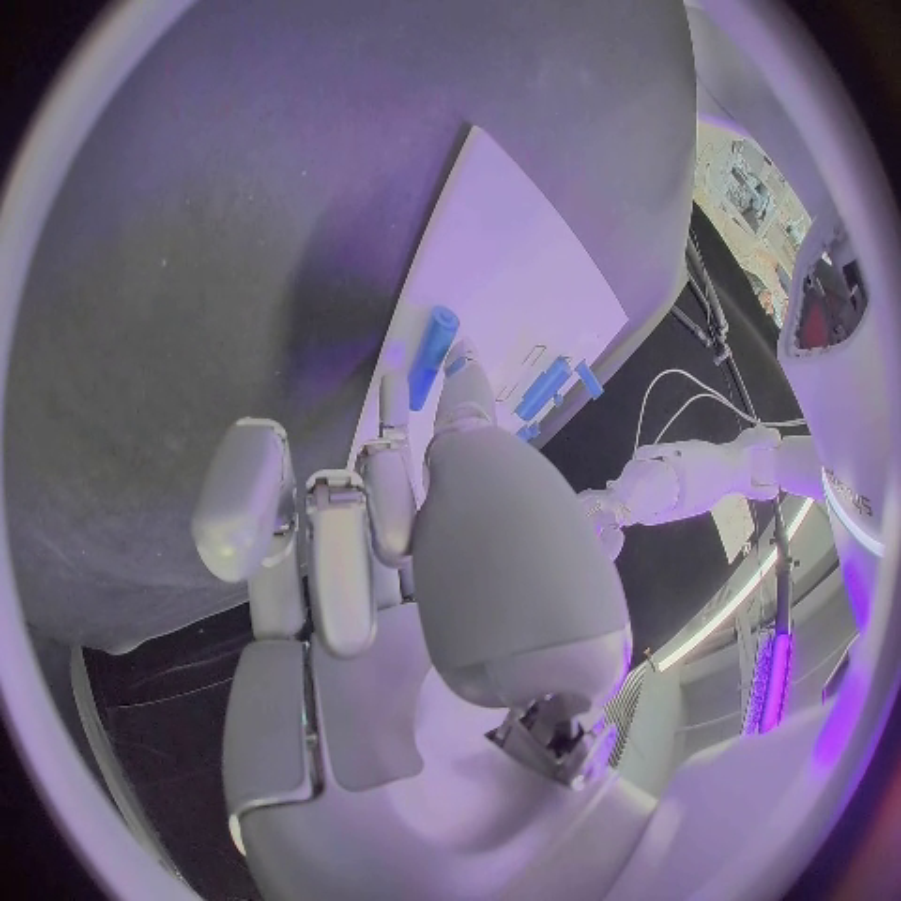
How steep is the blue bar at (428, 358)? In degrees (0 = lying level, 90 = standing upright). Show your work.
Ends: upper (447, 308); lower (410, 408)
Axis, lower to upper (right, down, forward): (0.39, -0.54, -0.75)
Up: (0.50, 0.82, -0.27)
Result: 3°
